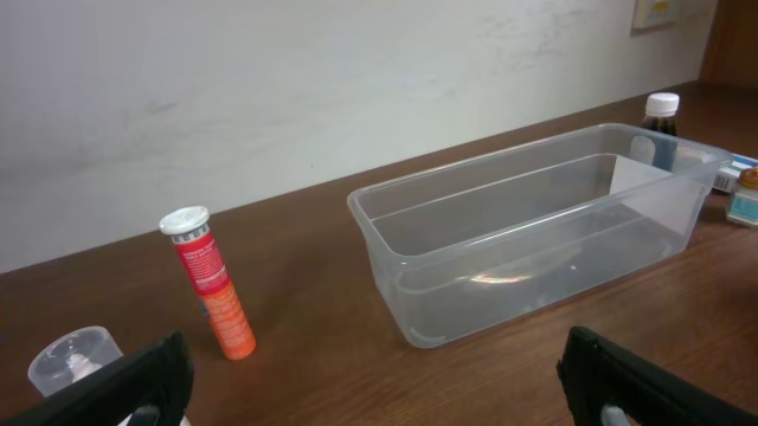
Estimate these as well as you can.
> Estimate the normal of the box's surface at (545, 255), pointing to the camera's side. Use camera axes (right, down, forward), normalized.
(0.33, 0.46, -0.82)
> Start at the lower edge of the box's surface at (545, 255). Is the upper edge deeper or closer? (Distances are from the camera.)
Closer
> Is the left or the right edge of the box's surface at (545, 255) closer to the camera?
The left edge
